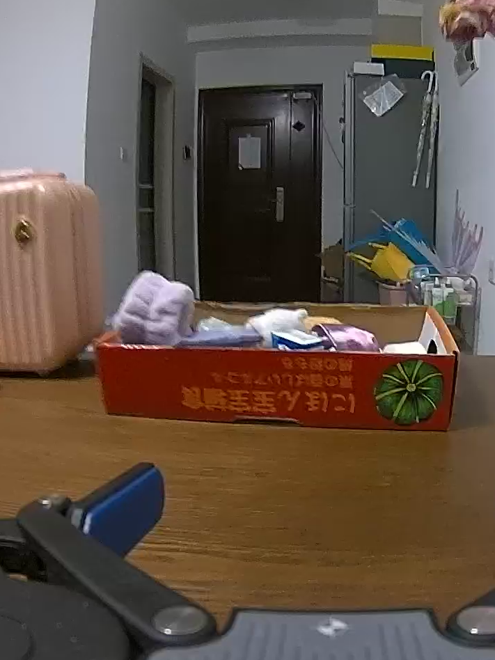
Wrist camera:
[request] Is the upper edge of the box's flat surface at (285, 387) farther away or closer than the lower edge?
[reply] Closer
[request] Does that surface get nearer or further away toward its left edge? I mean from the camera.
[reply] Further away
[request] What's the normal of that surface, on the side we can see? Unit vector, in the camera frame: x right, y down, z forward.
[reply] [-0.23, 0.28, -0.93]
